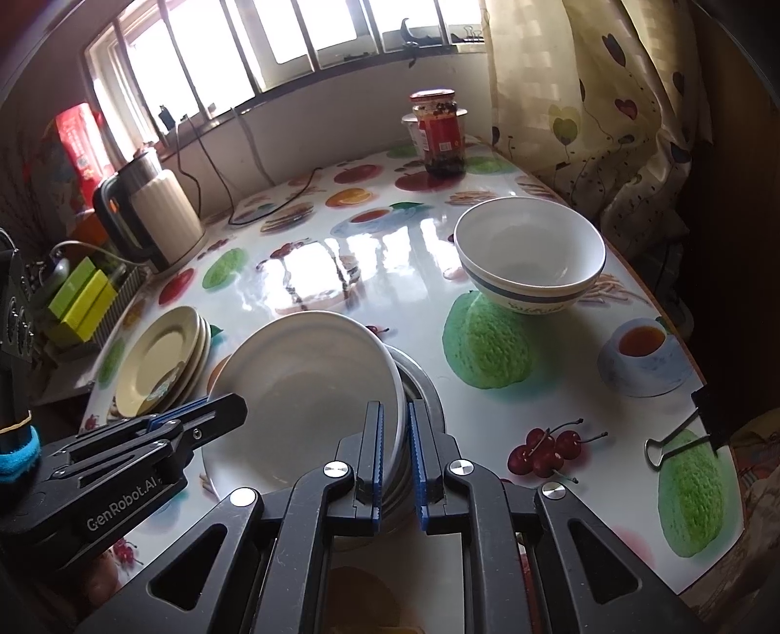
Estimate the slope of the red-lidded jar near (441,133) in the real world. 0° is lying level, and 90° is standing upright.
89 deg
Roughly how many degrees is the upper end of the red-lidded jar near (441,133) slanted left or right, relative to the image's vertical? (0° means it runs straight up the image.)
left by 10 deg
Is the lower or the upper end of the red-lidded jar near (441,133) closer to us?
the upper end
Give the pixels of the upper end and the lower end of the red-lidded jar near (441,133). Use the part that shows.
(432,89) and (447,177)
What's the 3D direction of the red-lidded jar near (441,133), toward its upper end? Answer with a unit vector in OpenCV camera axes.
(-0.22, -0.66, -0.72)
